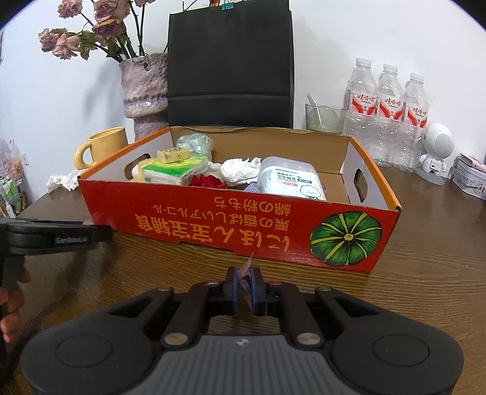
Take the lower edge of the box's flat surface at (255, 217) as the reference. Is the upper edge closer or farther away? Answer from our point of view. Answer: Closer.
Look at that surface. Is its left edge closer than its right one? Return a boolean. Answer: False
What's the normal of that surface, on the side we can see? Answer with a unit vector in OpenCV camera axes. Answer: (-0.24, 0.52, -0.82)
